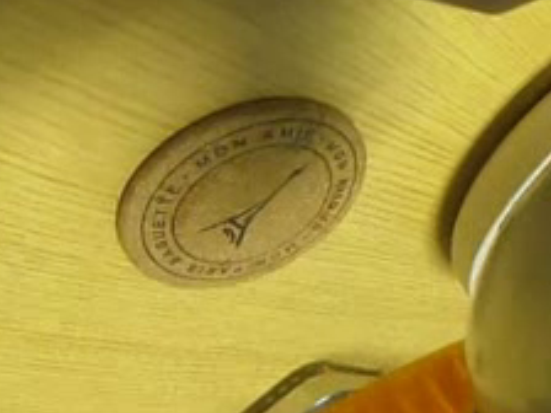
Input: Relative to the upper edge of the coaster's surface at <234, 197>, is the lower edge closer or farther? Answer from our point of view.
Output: farther
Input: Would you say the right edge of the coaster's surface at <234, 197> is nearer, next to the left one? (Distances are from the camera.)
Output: no
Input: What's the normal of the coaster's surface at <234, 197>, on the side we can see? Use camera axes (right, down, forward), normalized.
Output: (0.47, 0.64, -0.61)
